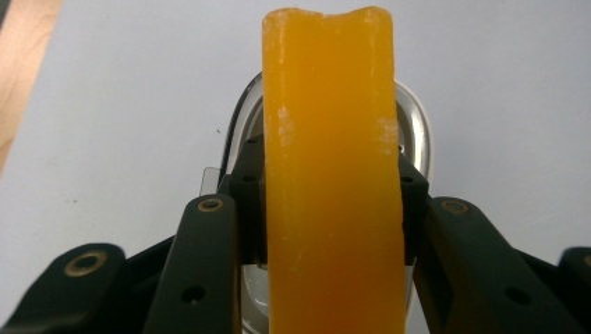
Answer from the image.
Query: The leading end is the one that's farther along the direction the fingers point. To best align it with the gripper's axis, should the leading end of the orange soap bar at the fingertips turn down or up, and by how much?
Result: turn it 68 degrees down
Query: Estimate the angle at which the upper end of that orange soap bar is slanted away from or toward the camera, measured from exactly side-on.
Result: 5 degrees away
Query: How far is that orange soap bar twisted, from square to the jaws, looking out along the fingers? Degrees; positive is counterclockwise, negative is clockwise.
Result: 1
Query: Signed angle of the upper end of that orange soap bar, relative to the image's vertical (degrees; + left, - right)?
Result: 2
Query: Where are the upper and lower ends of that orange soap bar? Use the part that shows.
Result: x=325, y=4 and x=335, y=333
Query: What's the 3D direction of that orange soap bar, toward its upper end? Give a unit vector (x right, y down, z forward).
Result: x=-0.02, y=-1.00, z=0.08
